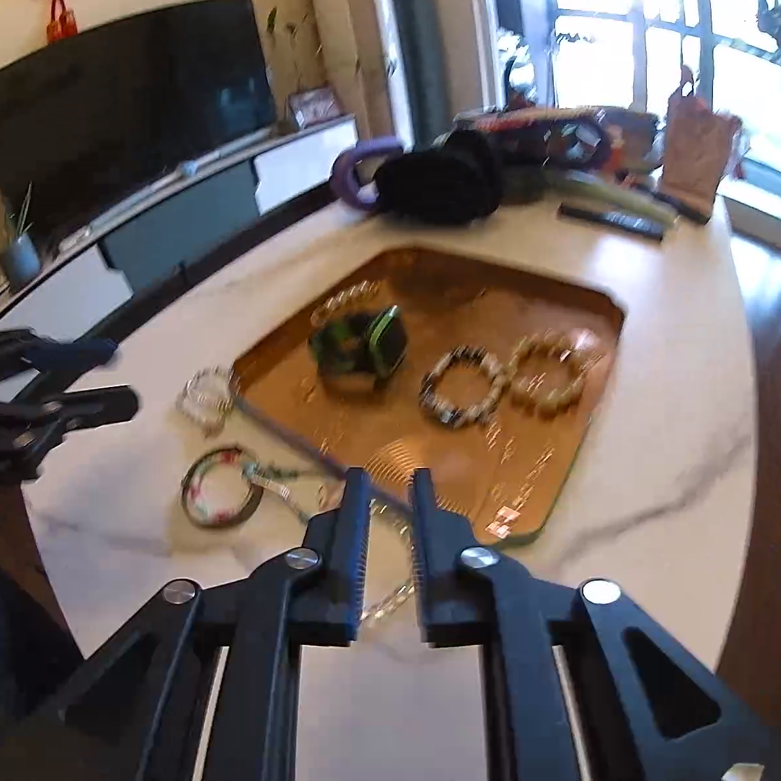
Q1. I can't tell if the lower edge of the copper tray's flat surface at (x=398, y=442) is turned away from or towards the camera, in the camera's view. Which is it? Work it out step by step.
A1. Normal (right, down, forward): [-0.13, -0.69, -0.72]
Result: Towards the camera.

